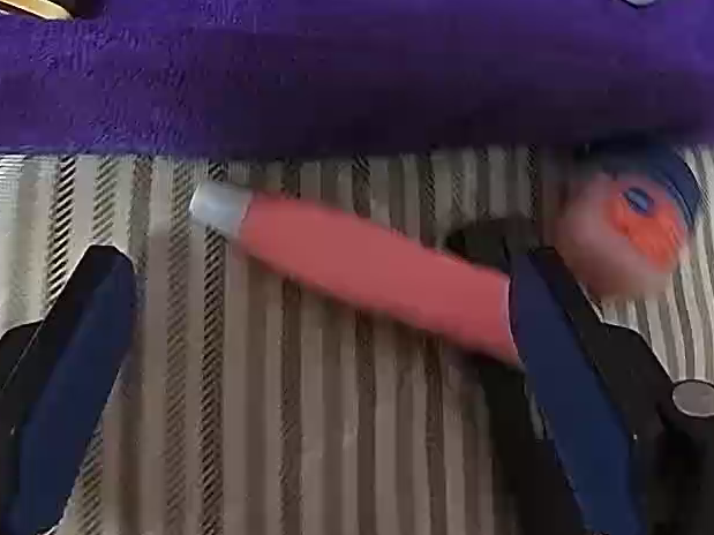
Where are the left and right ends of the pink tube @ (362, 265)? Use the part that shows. (194, 193) and (532, 331)
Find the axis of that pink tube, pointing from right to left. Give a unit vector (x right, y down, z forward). x=-0.92, y=-0.38, z=-0.06
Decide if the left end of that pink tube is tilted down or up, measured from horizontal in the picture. up
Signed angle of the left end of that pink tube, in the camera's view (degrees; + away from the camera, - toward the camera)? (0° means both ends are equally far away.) -4
